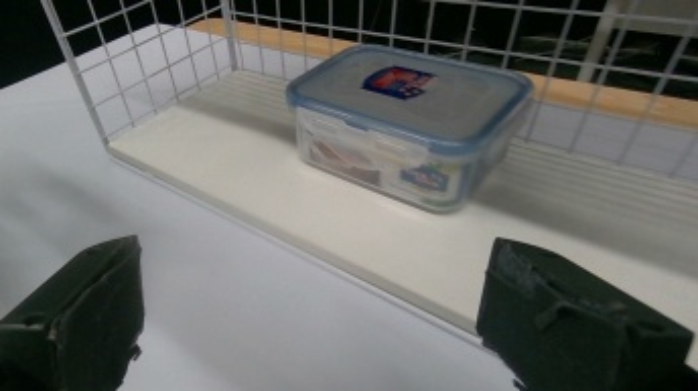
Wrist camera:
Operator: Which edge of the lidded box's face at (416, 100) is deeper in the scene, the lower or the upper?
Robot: Upper.
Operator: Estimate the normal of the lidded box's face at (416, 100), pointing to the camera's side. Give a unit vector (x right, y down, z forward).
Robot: [0.00, -0.77, -0.64]
